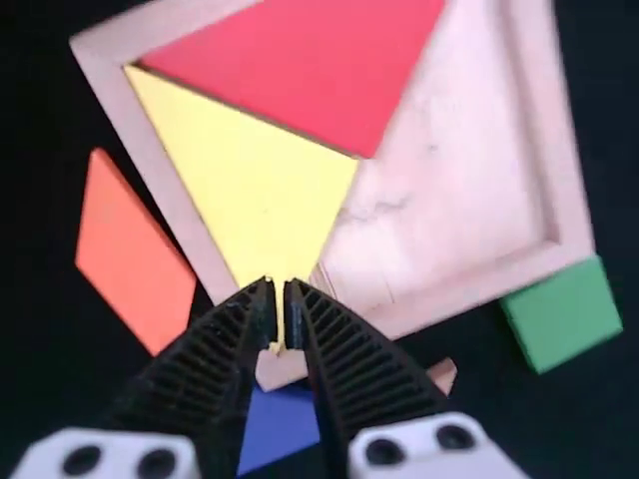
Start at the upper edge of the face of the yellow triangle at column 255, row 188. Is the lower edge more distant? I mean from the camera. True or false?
True
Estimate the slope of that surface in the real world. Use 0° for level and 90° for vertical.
1 degree
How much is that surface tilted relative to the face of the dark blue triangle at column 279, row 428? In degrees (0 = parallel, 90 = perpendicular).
4 degrees
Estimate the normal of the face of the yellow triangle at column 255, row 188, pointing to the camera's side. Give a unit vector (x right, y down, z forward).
x=0.10, y=0.32, z=-0.94
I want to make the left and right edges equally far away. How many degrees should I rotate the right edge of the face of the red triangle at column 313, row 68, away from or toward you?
Turn it toward me by 6 degrees
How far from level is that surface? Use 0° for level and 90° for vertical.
2 degrees
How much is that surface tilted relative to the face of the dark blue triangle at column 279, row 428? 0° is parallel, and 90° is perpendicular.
3 degrees
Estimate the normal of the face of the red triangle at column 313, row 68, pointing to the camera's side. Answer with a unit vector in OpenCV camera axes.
x=0.11, y=0.31, z=-0.95
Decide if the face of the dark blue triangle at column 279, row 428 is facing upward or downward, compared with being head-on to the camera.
Downward
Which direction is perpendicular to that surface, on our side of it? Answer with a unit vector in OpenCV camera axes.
x=0.16, y=0.32, z=-0.93
